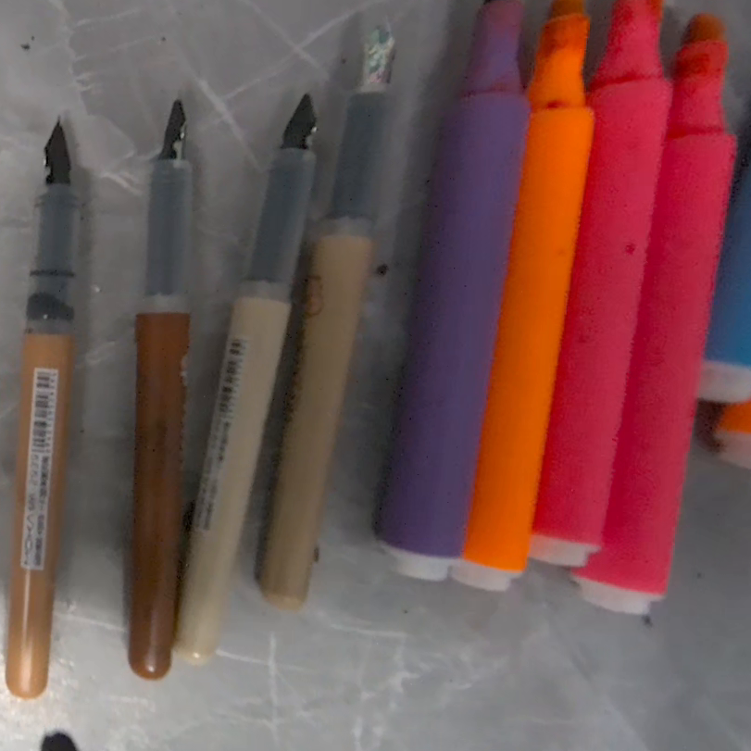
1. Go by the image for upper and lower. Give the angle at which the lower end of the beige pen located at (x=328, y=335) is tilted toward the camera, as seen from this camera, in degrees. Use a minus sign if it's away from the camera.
8
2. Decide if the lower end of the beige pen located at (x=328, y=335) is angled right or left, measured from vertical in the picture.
left
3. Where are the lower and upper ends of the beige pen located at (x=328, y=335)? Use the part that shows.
(x=278, y=606) and (x=386, y=24)
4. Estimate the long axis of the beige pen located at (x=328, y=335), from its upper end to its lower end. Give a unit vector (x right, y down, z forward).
[-0.16, 0.98, -0.07]
